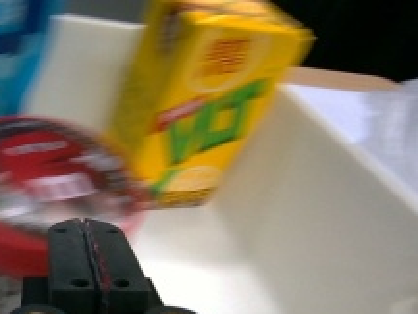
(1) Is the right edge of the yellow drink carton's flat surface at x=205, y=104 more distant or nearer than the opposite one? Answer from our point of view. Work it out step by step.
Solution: Normal (right, down, forward): x=0.51, y=0.60, z=-0.61
Result: More distant
